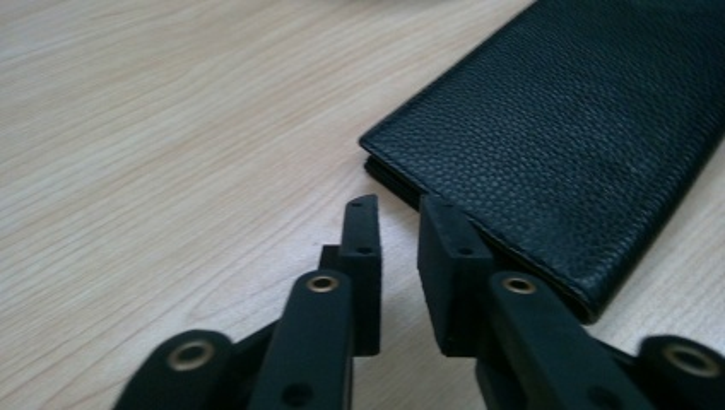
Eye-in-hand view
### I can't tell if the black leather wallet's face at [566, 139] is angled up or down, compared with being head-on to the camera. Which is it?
Up.

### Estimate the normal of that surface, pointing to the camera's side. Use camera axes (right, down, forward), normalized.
(-0.08, -0.53, -0.84)

